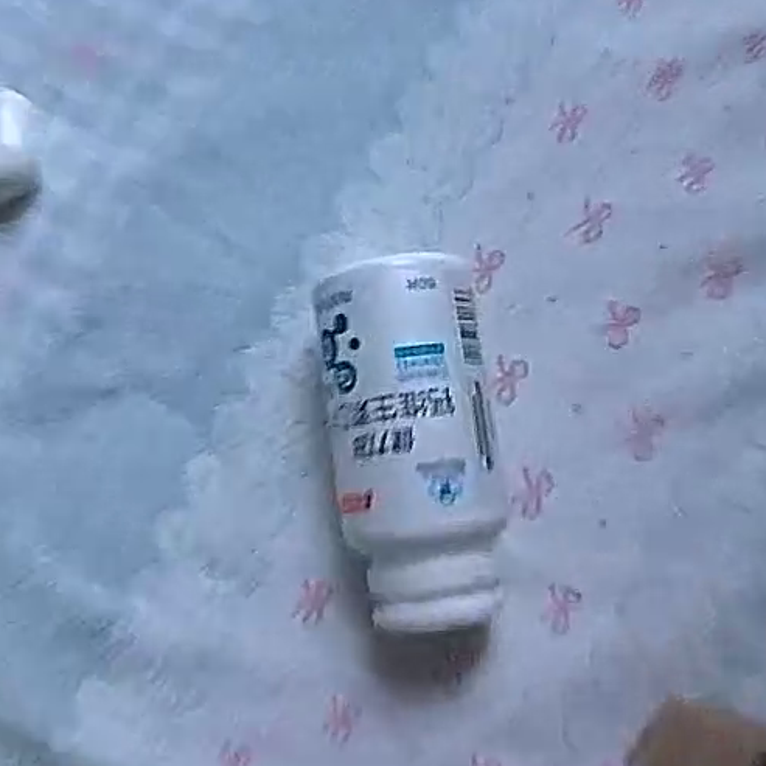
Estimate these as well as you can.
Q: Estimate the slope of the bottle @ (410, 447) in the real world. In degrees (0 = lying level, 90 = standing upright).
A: 5 deg
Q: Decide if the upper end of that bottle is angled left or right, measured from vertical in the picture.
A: Left
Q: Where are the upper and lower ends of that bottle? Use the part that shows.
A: (383, 256) and (437, 637)
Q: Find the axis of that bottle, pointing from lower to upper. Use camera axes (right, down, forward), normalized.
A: [-0.14, -0.99, 0.08]
